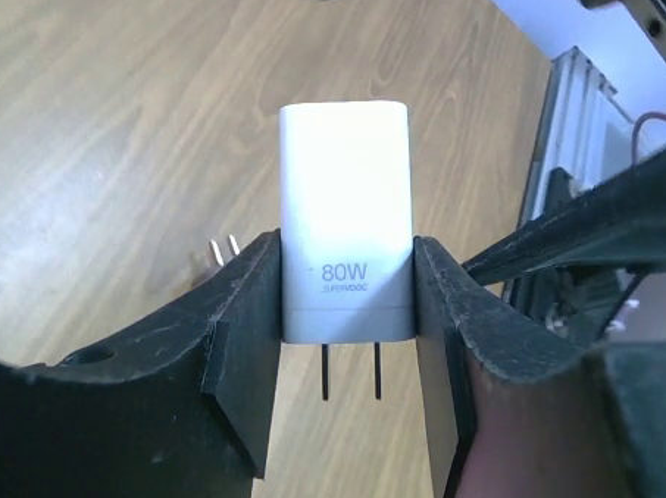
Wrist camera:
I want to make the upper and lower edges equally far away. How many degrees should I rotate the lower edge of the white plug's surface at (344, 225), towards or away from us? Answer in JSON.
{"turn": "away", "degrees": 4}
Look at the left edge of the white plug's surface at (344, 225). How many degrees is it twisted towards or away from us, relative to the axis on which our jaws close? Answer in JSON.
{"direction": "towards", "degrees": 2}
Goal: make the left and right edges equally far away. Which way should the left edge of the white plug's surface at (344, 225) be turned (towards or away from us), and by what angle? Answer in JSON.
{"turn": "towards", "degrees": 2}
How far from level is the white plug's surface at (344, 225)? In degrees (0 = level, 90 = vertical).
39°
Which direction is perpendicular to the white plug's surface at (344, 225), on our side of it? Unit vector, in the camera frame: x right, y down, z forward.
x=-0.05, y=-0.04, z=-1.00
